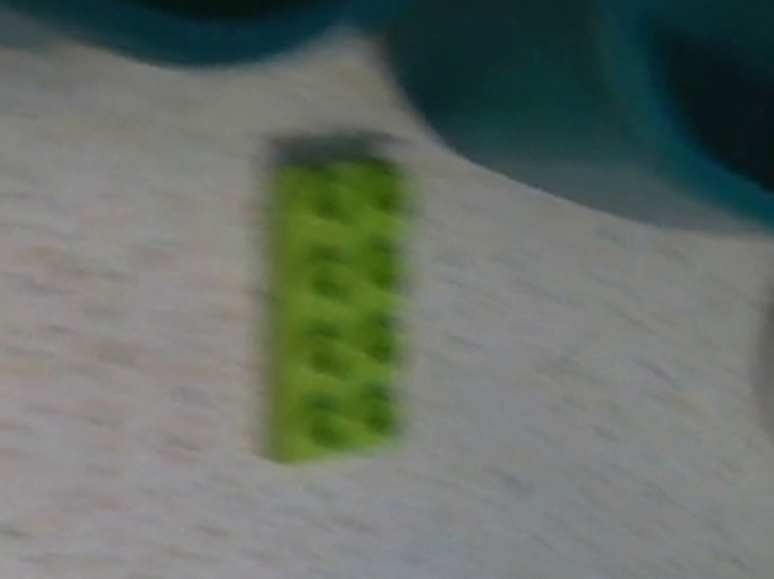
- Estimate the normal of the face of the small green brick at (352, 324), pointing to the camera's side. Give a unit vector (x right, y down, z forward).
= (0.63, 0.08, -0.77)
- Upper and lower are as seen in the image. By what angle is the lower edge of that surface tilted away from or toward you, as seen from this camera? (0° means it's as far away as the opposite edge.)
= away from me by 7°
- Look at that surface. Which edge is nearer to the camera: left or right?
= the left edge
